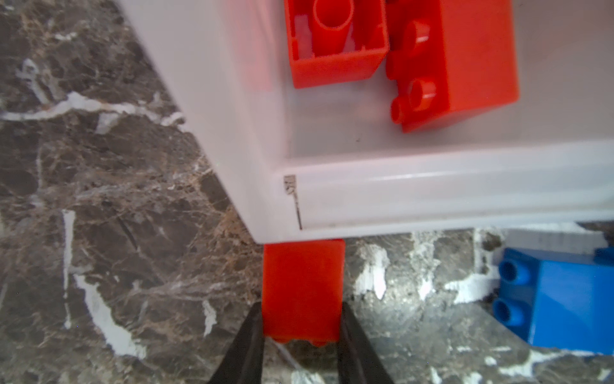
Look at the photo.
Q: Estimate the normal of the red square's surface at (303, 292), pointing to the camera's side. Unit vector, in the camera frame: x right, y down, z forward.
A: (-0.01, 0.04, -1.00)
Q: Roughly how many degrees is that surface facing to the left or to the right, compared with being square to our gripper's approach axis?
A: 4 degrees to the left
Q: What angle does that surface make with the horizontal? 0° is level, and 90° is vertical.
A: 1 degree
